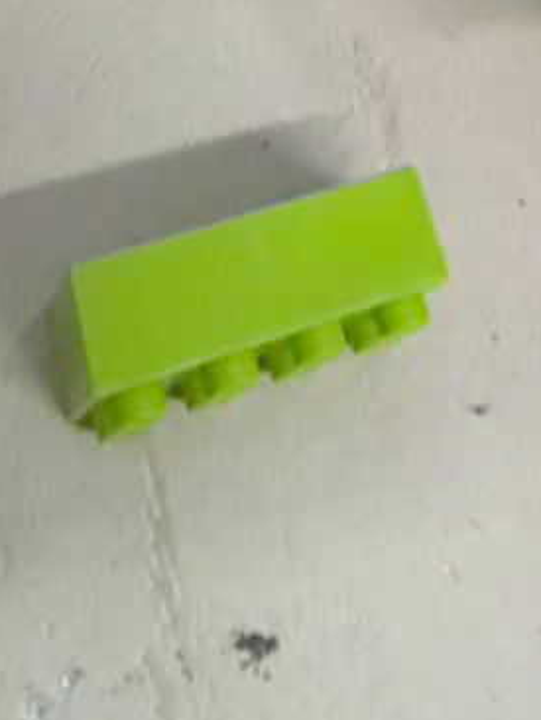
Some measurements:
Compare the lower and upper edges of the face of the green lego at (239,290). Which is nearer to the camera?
Lower
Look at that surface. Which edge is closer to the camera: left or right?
Left
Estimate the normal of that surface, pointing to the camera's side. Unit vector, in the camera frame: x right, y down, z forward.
[0.23, -0.15, -0.96]
